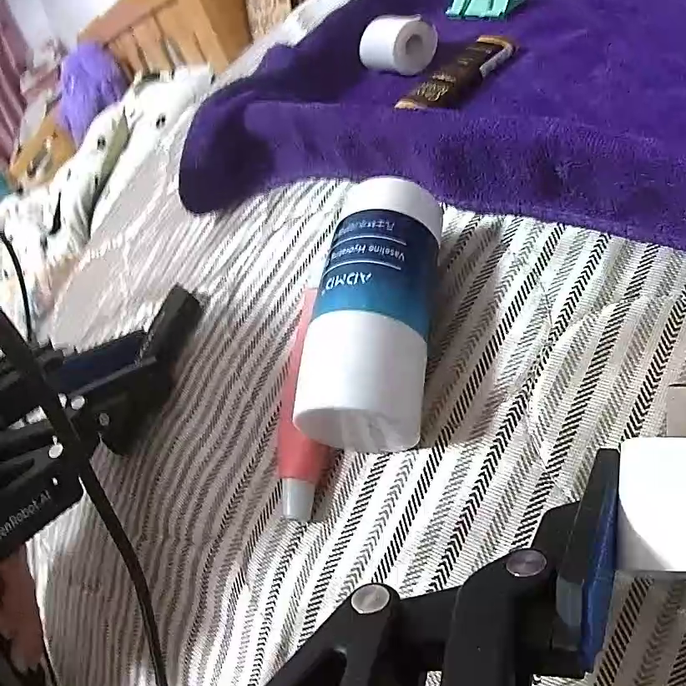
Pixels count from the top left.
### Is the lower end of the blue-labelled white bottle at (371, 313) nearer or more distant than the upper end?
nearer

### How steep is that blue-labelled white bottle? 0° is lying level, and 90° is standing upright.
3°

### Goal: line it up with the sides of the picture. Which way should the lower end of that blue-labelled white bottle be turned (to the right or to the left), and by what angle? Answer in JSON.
{"turn": "right", "degrees": 8}

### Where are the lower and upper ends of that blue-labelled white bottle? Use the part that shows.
(359, 451) and (398, 178)

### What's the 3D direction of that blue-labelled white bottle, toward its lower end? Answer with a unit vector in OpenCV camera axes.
[-0.14, 0.90, -0.42]

